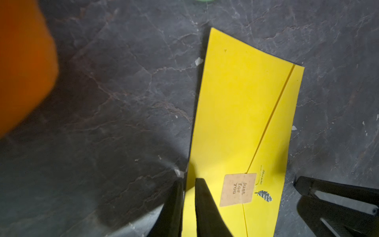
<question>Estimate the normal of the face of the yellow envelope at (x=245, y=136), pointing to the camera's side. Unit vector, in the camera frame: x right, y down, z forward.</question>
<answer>[0.36, 0.14, -0.92]</answer>
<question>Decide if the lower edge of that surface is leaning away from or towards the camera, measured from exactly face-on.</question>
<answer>away</answer>
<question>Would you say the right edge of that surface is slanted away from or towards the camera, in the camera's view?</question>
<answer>away</answer>
